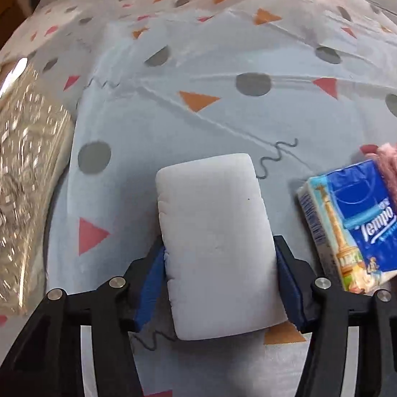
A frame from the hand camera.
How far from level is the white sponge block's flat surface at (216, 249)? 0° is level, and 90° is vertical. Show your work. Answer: Normal (right, down, forward): x=-0.15, y=-0.34, z=-0.93
Up: x=-0.15, y=-0.30, z=-0.94
Result: 2°
